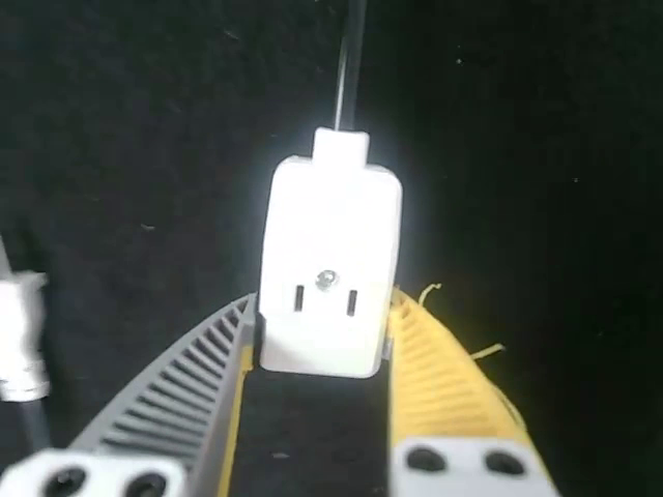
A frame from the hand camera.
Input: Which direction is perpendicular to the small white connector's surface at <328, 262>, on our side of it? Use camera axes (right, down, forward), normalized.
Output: [0.04, 0.17, -0.98]
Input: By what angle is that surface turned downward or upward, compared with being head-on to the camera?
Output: 11° down
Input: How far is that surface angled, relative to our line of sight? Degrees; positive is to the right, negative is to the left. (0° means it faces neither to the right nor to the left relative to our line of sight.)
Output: 2
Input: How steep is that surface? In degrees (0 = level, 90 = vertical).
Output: 1°
